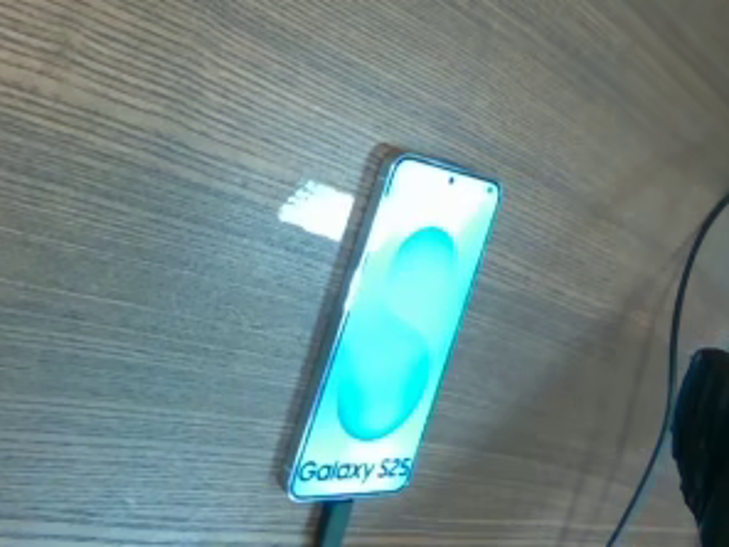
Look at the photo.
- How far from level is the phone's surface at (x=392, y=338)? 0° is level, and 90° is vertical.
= 2°
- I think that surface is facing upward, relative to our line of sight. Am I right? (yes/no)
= no
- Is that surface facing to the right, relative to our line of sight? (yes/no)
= yes
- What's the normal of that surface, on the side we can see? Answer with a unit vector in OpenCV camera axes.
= (0.62, 0.33, -0.71)
